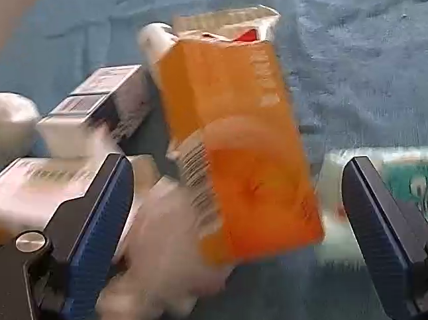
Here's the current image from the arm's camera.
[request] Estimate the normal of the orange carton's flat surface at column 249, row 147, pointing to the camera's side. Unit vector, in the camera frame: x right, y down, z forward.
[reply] [0.26, -0.32, -0.91]
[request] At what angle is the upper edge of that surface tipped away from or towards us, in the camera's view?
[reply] away from us by 22 degrees
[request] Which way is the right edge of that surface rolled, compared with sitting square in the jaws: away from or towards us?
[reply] away from us
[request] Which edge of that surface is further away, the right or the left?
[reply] the right edge
